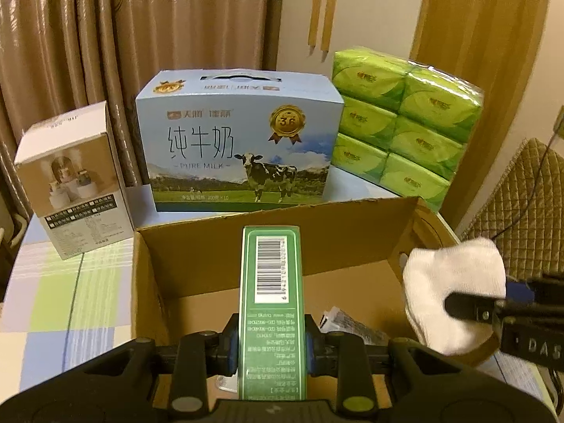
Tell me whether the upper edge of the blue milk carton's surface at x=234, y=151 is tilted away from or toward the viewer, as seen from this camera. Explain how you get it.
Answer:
Normal (right, down, forward): [0.08, 0.65, -0.75]
Result: toward
